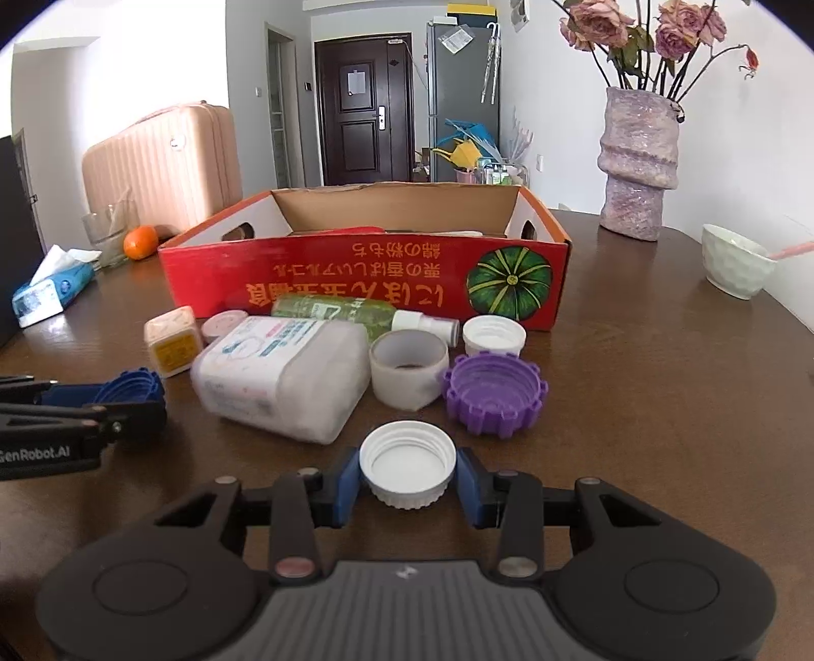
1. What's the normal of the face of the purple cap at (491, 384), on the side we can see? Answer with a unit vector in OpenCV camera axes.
x=-0.04, y=-0.80, z=-0.60
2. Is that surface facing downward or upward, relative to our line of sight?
upward
